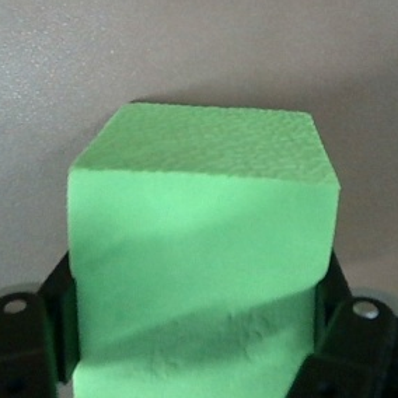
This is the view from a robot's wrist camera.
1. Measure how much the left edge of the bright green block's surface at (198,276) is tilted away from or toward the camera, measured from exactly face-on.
Away by 3 degrees.
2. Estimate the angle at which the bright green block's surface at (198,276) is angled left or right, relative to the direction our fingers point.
Right by 1 degree.
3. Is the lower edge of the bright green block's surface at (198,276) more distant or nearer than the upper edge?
More distant.
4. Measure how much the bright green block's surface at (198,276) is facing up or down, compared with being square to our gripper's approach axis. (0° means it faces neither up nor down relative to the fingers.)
Down by 3 degrees.
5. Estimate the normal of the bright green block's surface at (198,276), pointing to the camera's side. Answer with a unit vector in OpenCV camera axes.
(-0.05, 0.37, -0.93)
